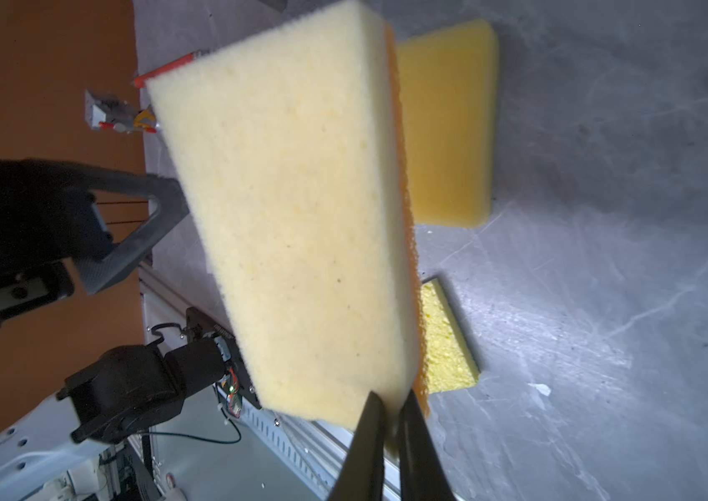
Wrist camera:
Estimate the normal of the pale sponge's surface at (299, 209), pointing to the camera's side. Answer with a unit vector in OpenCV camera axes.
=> x=-0.47, y=0.38, z=-0.80
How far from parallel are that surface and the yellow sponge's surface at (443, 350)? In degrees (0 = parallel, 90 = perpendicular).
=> 16°
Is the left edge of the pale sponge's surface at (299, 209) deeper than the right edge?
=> yep
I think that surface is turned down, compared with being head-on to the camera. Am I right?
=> yep
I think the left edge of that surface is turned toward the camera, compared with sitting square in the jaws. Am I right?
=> nope
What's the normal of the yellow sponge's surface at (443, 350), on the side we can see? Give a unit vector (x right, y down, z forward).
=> x=-0.63, y=0.15, z=-0.77
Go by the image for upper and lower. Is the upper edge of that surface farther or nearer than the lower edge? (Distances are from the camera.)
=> nearer
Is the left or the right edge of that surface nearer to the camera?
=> right
